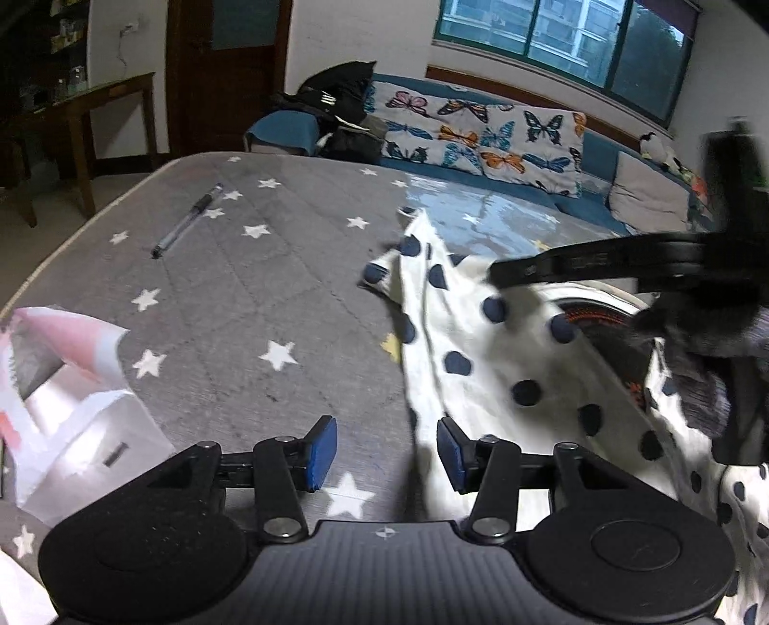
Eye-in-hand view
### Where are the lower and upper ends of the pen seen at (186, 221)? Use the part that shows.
(153, 258) and (222, 185)

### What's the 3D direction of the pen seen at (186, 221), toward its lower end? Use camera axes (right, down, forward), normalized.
[-0.07, 0.68, -0.73]

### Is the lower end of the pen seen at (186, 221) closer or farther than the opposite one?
closer

